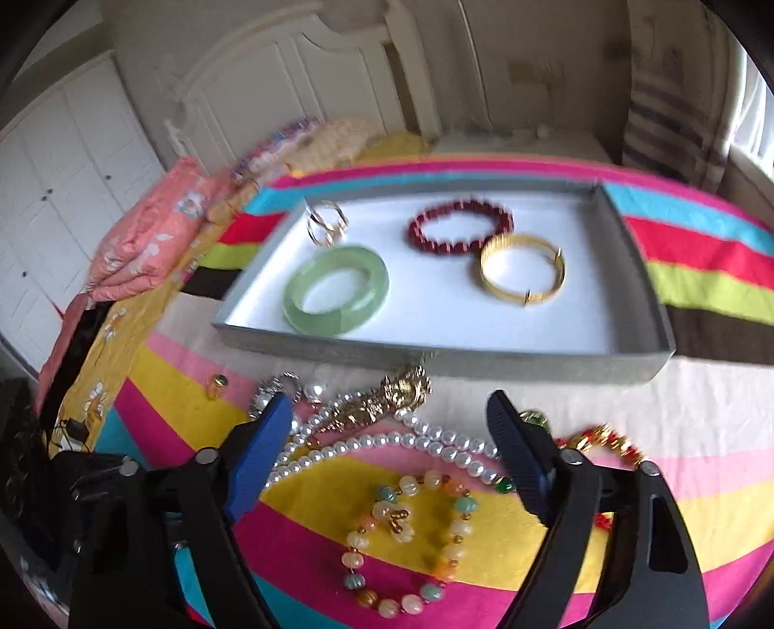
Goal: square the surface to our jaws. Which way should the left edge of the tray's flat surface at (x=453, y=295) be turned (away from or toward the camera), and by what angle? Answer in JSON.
{"turn": "toward", "degrees": 15}
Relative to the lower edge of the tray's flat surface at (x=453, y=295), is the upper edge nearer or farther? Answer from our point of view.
Farther.
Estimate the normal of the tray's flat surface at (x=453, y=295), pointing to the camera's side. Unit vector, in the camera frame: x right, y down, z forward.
x=-0.27, y=-0.62, z=-0.74
